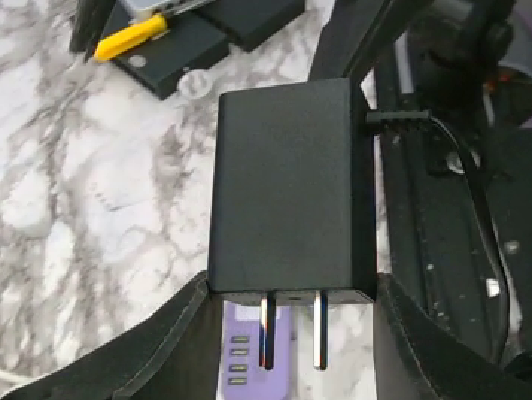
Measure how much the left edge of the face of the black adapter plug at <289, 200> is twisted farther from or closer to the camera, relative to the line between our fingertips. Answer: 15 deg farther from the camera
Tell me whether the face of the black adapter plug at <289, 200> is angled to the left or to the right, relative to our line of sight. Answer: To the left
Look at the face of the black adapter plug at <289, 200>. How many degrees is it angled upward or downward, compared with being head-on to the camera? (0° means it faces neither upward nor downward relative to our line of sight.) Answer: 17 deg upward
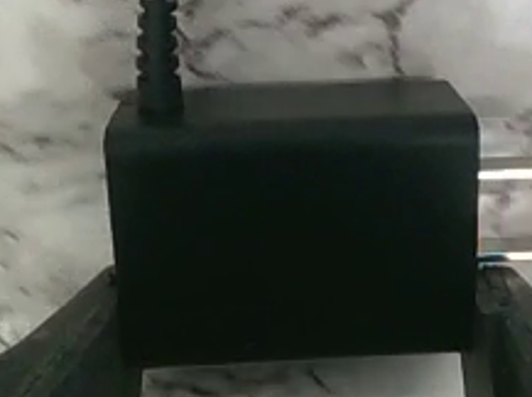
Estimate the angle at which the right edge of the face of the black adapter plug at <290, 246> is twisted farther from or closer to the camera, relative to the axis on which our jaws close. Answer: 5 deg farther from the camera
